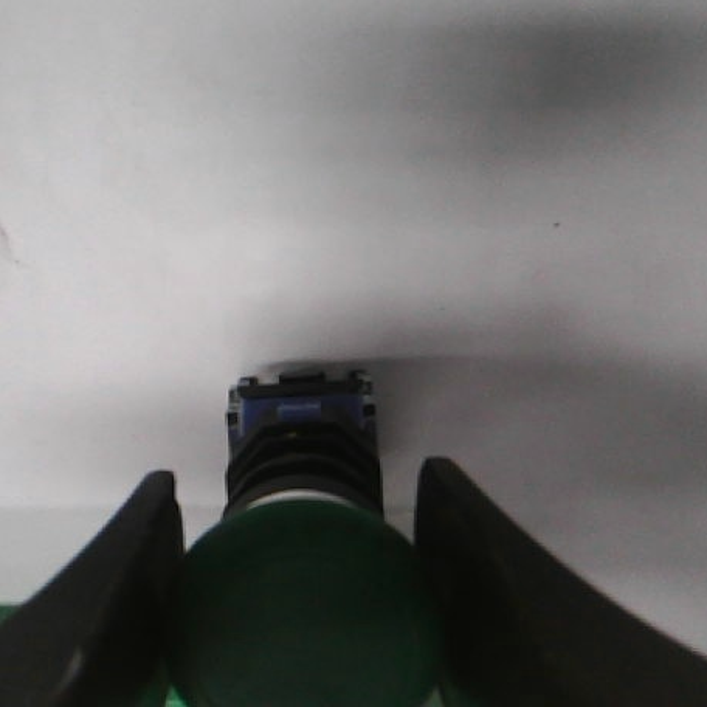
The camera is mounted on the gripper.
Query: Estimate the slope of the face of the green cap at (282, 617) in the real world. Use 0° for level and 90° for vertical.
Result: 13°
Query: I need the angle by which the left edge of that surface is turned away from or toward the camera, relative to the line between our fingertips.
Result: Toward by 3°
